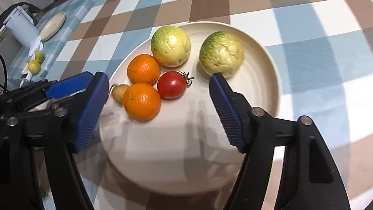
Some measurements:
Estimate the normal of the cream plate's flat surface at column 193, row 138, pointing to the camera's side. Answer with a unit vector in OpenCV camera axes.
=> [-0.33, -0.36, -0.87]
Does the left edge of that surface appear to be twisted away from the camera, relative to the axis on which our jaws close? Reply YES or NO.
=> YES
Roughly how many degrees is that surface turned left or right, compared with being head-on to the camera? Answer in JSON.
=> {"direction": "left", "degrees": 17}
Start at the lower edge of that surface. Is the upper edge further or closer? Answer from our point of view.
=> further
